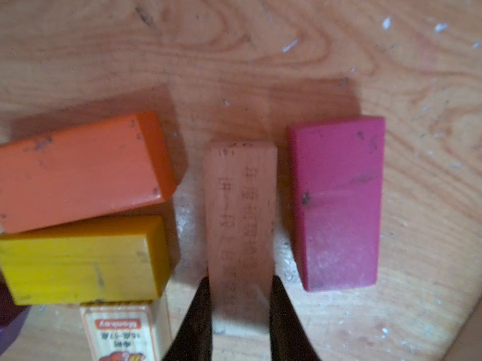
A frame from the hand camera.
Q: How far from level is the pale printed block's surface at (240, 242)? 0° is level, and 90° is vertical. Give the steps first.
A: Normal (right, down, forward): x=-0.02, y=0.26, z=-0.96
Up: x=-0.01, y=0.32, z=-0.95
Result: 3 deg
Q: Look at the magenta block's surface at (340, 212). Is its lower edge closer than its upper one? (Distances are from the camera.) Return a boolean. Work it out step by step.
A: Normal (right, down, forward): x=-0.03, y=0.32, z=-0.95
Result: false
